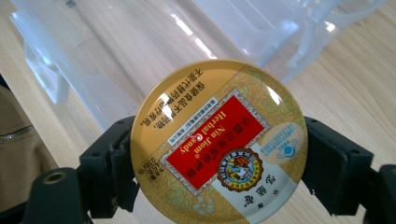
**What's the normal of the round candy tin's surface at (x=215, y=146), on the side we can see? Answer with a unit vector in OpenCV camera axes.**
x=0.00, y=0.04, z=-1.00

